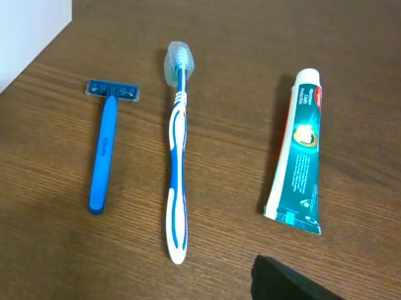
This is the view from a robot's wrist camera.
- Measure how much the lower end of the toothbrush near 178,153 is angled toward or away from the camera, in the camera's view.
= Toward the camera by 36 degrees.
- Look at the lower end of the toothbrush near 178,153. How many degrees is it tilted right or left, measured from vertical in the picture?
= Left by 1 degree.
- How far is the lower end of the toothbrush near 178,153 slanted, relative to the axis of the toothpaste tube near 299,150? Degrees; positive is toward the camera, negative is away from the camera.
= 0
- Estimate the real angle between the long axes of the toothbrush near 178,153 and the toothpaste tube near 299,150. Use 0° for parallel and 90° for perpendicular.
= 14 degrees.
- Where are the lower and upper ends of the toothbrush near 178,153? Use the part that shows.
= 175,263 and 179,41
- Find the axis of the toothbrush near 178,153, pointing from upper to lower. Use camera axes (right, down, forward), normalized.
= (0.02, 0.84, -0.54)
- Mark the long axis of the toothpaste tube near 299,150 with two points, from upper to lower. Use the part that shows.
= 310,68 and 288,228
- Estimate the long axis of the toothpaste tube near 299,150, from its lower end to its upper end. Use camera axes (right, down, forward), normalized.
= (0.23, -0.80, 0.55)
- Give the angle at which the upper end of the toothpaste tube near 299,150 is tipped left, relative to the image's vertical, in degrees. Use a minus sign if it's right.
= -8
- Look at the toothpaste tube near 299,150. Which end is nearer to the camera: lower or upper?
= The lower end.
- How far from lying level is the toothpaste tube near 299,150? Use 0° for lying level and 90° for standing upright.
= 6 degrees.
